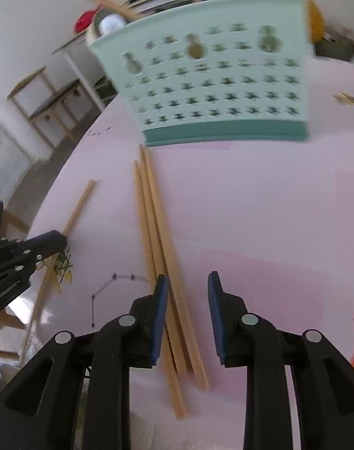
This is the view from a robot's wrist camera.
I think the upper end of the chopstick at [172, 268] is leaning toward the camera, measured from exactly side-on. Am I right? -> No
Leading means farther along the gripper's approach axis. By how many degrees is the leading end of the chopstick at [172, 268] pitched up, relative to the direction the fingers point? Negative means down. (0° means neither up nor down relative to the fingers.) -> 41
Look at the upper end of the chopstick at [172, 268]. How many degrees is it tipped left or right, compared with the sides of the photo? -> Left by 13 degrees
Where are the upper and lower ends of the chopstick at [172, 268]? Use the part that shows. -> [145, 144] and [204, 389]
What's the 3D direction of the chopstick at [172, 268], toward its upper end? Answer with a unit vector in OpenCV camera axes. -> x=-0.22, y=-0.79, z=0.57
